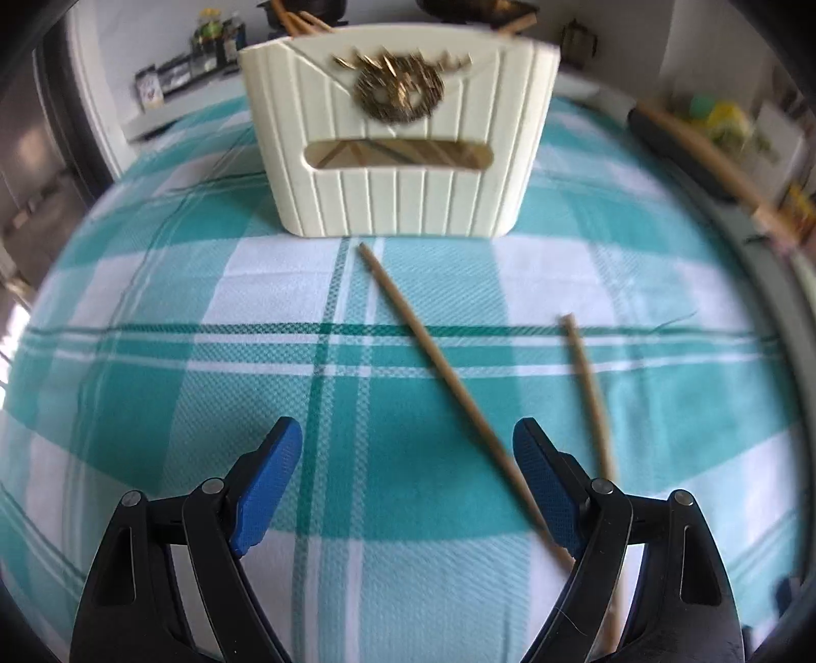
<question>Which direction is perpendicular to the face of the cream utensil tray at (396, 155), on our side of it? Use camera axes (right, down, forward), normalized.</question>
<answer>(0.00, 0.85, -0.52)</answer>
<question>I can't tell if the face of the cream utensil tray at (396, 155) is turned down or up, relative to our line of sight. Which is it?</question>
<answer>down</answer>
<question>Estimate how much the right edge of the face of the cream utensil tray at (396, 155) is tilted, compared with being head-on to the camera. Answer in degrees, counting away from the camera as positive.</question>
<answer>-2</answer>
